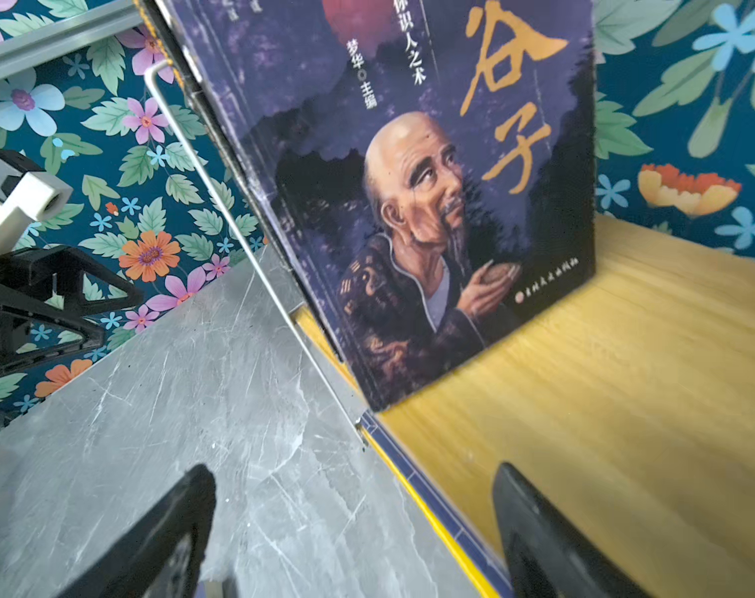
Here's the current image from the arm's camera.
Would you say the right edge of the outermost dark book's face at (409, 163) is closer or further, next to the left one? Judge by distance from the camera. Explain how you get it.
Normal (right, down, forward): (0.37, 0.36, -0.86)
Result: Further
